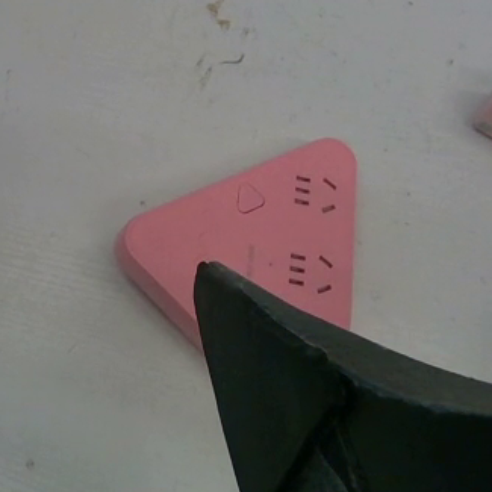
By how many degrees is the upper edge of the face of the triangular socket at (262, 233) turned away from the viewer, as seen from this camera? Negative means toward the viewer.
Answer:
14
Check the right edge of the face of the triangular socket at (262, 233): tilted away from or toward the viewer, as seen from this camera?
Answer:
away
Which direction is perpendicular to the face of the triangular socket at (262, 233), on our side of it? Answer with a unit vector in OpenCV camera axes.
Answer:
x=0.35, y=-0.21, z=-0.91
